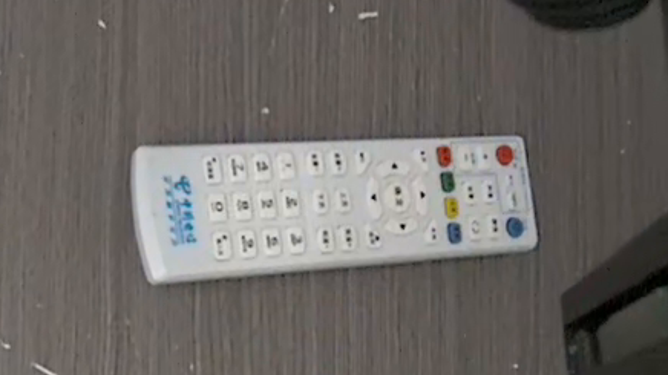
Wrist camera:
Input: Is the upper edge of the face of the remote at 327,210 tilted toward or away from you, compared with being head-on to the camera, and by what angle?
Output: 13° away from me
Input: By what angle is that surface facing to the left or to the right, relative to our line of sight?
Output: 25° to the right
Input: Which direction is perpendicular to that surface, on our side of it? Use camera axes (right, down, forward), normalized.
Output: (0.43, -0.22, -0.88)
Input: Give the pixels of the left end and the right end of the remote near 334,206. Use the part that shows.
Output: 134,225 and 535,187
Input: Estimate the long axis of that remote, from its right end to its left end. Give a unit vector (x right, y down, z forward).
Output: (-0.89, 0.07, -0.45)
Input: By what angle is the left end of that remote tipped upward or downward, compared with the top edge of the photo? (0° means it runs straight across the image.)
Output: 5° downward
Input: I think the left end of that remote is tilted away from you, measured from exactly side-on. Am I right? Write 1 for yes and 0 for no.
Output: 0
